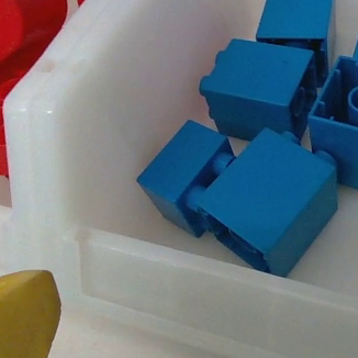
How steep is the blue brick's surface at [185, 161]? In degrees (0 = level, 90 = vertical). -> 3°
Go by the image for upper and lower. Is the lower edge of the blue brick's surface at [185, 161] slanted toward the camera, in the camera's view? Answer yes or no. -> yes
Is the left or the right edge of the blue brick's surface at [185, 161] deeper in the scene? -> left
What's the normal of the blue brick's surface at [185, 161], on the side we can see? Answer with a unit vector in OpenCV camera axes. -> (-0.36, -0.49, -0.79)
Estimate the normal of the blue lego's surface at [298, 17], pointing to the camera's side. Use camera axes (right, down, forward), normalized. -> (-0.31, -0.52, -0.80)
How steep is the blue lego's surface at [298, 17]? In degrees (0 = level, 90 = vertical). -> 1°
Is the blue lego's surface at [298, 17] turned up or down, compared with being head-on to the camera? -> up
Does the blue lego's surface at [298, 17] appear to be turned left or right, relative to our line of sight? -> left
